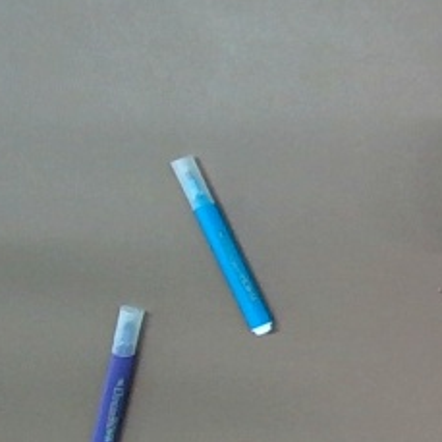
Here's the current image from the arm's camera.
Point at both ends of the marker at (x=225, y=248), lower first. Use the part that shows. (x=266, y=333) and (x=181, y=158)
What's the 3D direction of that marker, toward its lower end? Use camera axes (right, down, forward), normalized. x=0.39, y=0.92, z=-0.09
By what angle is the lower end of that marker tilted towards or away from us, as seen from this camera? Towards us by 3°
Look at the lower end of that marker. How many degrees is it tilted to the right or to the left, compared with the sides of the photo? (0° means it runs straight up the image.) To the right by 26°
